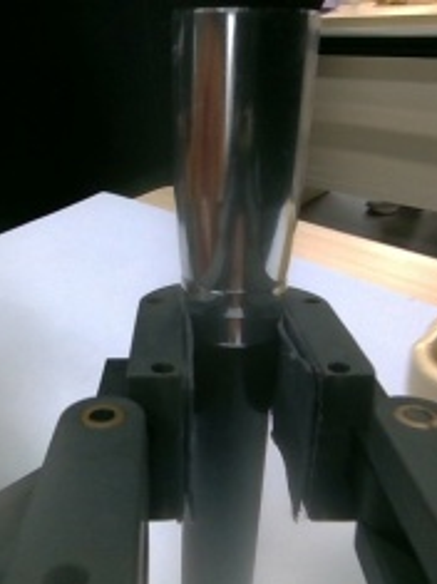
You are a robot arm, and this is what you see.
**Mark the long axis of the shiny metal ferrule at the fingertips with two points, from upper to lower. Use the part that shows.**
(230, 6) and (243, 344)

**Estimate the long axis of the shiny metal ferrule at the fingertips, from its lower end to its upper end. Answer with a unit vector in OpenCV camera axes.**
[-0.05, -0.94, -0.32]

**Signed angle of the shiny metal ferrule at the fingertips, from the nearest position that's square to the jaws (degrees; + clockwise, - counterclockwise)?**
-4

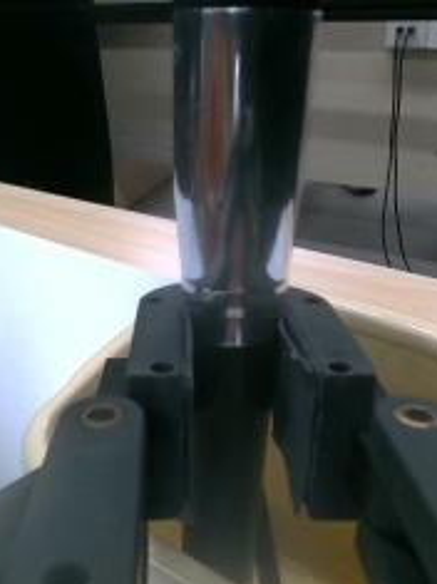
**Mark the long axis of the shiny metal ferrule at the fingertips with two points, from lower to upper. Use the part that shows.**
(232, 344) and (240, 7)

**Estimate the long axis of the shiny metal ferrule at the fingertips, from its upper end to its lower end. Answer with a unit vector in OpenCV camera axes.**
[-0.01, 0.91, 0.41]

